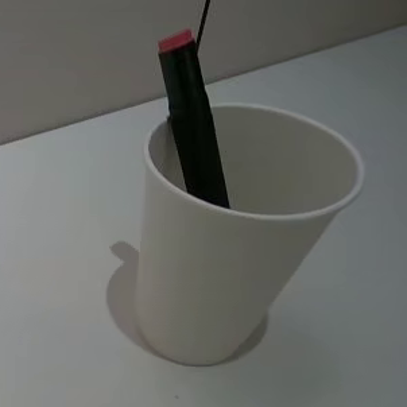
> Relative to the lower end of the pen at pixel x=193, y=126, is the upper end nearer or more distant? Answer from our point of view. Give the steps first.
Ends: upper x=172, y=35; lower x=212, y=211
Axis, lower to upper (right, down, forward): (-0.23, -0.91, -0.34)
Result: Nearer.
